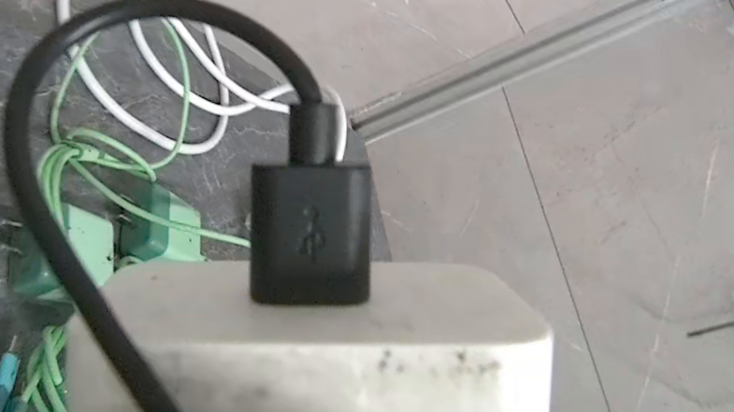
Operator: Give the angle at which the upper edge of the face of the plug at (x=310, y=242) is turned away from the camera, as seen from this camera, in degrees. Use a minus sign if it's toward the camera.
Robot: -7
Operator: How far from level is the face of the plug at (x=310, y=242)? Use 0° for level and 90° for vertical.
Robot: 63 deg
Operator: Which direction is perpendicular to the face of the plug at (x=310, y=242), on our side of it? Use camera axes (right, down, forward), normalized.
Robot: [0.13, 0.07, -0.99]
